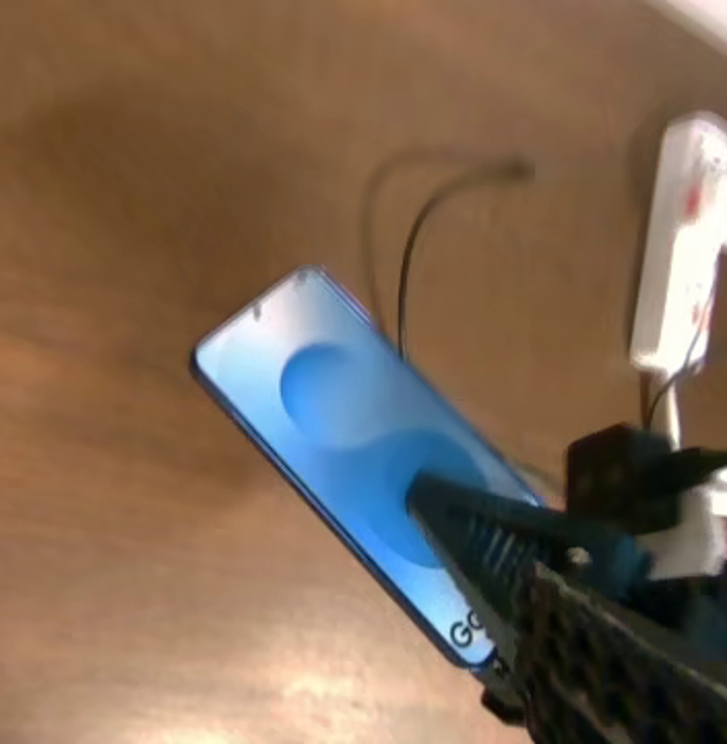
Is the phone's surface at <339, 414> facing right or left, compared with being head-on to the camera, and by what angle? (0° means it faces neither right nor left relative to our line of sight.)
23 deg right
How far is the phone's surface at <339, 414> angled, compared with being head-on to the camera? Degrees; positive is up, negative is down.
20
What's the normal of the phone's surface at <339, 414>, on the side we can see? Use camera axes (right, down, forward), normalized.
[0.40, -0.37, -0.84]
